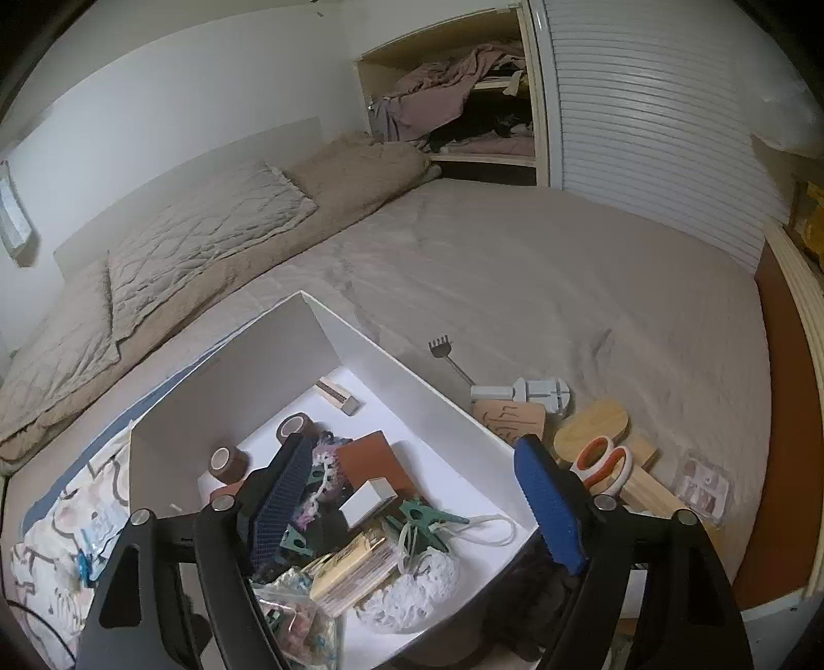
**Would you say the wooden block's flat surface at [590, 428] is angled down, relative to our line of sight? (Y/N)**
N

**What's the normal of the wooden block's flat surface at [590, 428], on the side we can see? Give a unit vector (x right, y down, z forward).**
[-0.25, -0.78, -0.57]

